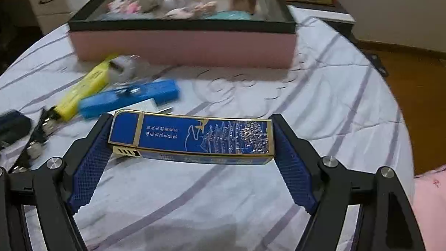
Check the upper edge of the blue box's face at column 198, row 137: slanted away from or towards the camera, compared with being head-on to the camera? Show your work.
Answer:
Normal (right, down, forward): [0.14, -0.43, -0.89]
Result: away
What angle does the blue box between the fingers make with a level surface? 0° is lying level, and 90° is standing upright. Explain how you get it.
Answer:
Ends: left column 109, row 130; right column 274, row 143
Axis, right to left (right, down, forward): [-0.99, -0.06, -0.13]
Up: [0.04, -0.58, -0.81]
Result: 6°
